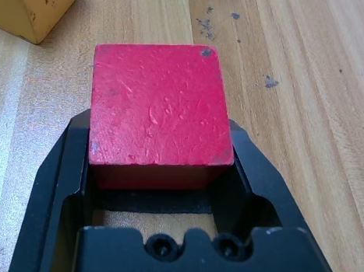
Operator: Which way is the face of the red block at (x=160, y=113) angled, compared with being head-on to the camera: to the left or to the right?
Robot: right
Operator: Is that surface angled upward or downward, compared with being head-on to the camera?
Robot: up
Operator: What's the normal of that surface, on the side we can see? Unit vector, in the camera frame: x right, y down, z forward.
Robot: [0.19, -0.31, -0.93]
